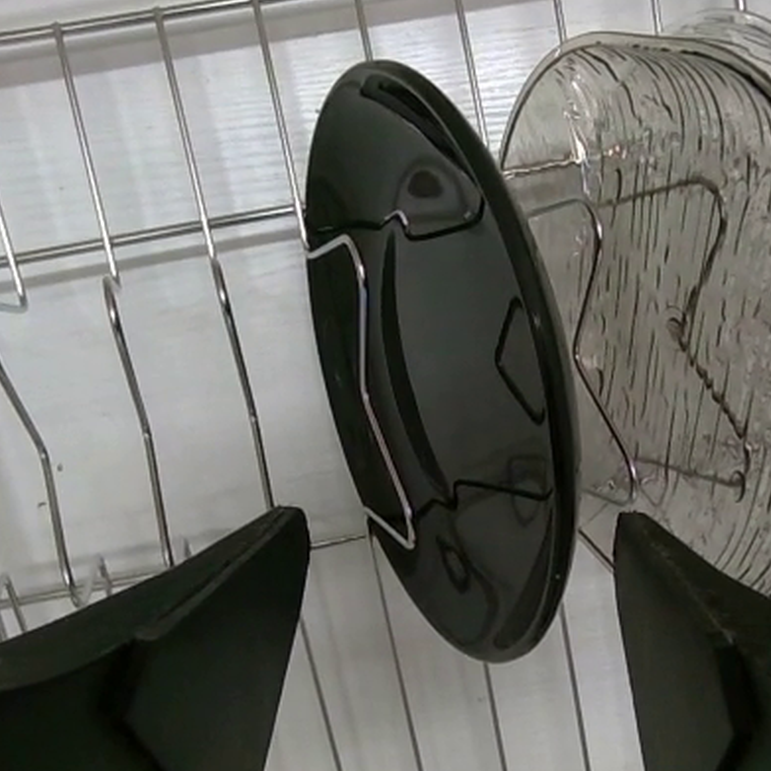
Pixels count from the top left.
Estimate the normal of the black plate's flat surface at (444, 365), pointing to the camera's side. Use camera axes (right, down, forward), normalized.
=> [-0.89, 0.21, -0.40]
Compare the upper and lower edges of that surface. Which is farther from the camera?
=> the lower edge
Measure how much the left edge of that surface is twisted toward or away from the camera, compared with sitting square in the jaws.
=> 56° away from the camera
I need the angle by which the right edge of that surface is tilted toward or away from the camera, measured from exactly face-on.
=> 62° toward the camera
